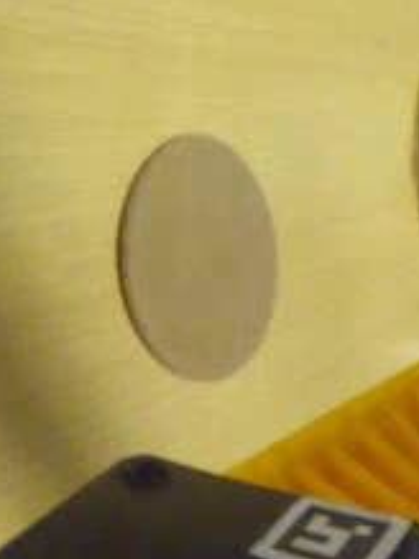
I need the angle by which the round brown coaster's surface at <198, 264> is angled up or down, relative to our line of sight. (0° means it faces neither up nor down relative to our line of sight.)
8° down.
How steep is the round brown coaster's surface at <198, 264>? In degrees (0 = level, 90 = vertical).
1°.
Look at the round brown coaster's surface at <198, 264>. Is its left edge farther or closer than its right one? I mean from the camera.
Closer.
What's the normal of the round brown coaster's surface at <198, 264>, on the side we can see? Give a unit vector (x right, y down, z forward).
x=0.84, y=0.08, z=-0.53
